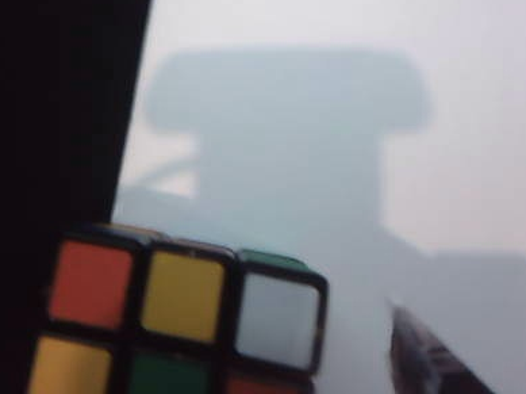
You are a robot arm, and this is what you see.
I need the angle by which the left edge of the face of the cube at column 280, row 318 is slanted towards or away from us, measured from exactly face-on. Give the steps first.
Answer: Normal (right, down, forward): (0.05, -0.06, -1.00)
Result: Towards by 4°
